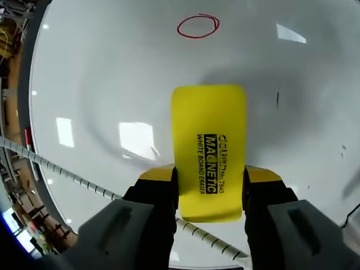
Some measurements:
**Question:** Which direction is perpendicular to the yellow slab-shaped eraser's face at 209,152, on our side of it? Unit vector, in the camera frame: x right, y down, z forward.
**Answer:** (-0.21, 0.18, -0.96)

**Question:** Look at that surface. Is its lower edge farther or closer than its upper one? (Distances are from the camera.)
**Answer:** farther

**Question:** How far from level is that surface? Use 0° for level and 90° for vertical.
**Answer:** 4 deg

